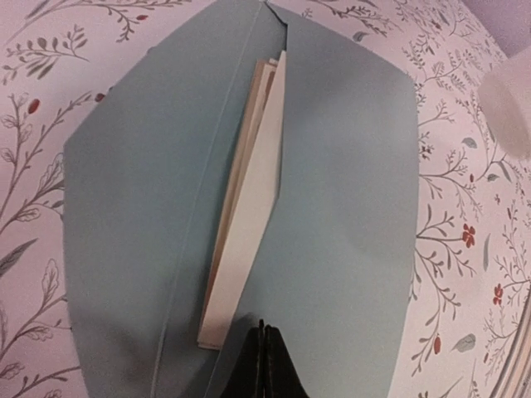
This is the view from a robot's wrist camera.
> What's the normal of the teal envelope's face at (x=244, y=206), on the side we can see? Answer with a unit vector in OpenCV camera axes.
(0.28, -0.27, -0.92)
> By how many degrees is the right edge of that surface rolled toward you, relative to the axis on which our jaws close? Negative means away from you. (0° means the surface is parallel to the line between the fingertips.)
-16
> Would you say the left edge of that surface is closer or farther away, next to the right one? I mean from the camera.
Closer.
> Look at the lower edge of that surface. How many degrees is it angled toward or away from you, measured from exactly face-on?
Toward me by 14 degrees.
